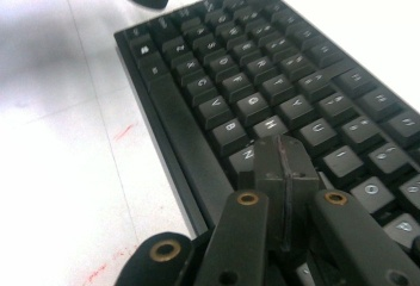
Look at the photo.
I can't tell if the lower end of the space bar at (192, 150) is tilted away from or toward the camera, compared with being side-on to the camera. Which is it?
toward
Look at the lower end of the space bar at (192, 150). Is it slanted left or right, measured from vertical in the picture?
right
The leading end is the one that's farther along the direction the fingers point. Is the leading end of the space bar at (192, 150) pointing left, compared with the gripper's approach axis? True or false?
true
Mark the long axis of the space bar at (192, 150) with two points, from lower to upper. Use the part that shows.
(226, 219) and (157, 79)
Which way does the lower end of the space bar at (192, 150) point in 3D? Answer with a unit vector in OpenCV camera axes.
(0.39, 0.73, -0.56)
